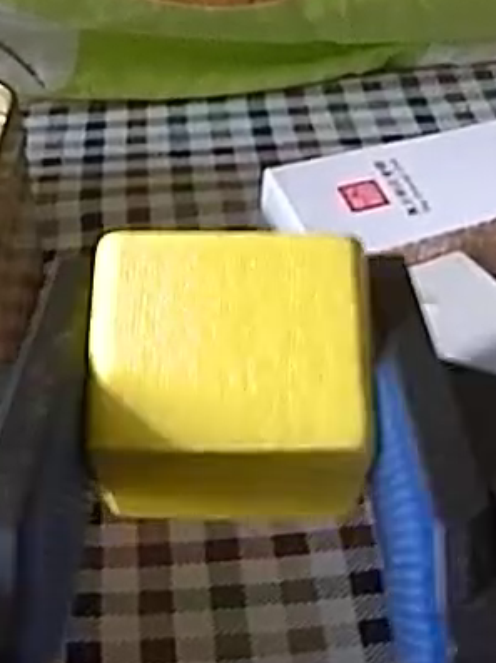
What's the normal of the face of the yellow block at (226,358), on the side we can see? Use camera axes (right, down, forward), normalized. x=0.00, y=-0.34, z=-0.94
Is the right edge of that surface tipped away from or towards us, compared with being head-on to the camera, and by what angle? 1° towards us
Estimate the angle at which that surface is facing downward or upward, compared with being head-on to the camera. 18° upward
